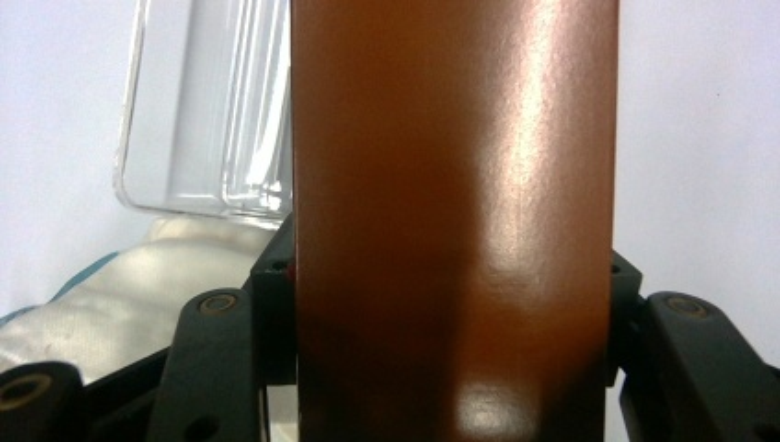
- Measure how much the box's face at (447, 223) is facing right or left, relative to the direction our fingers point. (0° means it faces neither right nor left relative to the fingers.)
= 1° left
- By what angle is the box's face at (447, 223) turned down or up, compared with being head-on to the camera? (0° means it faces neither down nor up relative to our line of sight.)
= 5° down
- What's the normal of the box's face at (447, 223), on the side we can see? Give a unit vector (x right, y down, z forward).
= x=-0.02, y=0.08, z=-1.00
